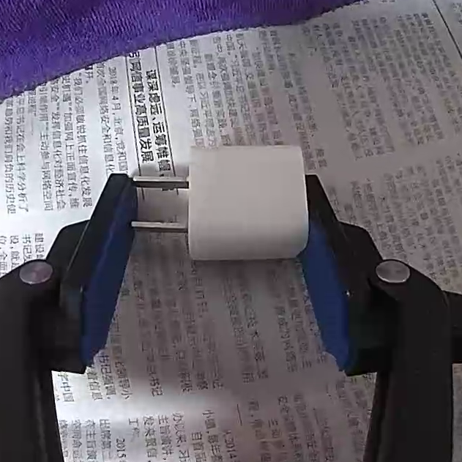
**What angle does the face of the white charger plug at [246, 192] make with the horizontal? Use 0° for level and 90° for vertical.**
3 deg

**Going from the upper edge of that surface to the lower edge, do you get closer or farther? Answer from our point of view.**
closer

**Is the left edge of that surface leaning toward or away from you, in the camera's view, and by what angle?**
toward by 5 deg

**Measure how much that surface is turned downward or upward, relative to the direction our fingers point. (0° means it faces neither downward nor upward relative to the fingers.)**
up by 43 deg

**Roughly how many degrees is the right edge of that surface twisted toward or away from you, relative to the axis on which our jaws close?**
0 deg

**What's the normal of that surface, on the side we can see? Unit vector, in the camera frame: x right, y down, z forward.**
(0.05, -0.12, -0.99)

